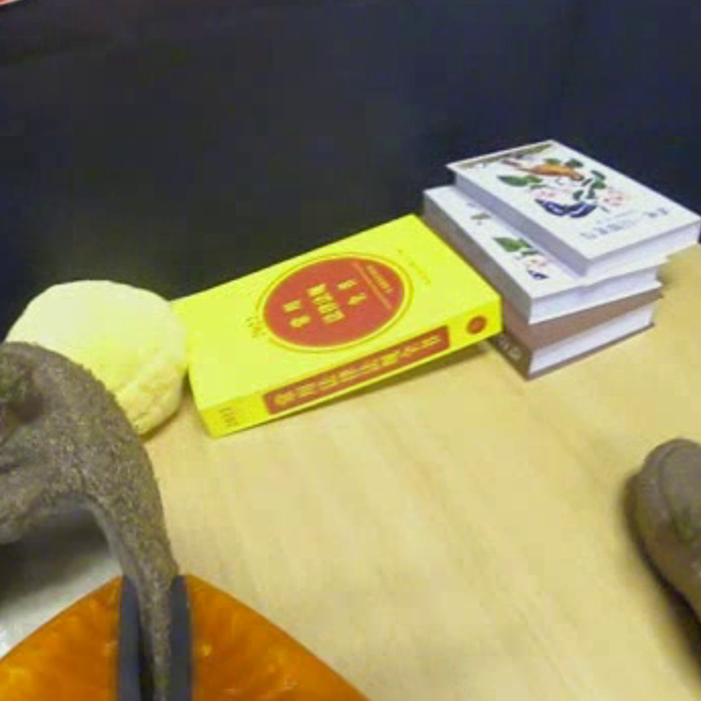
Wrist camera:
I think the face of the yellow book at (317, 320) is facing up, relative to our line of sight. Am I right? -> Yes
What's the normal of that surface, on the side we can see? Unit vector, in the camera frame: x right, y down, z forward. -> [-0.16, -0.70, -0.70]
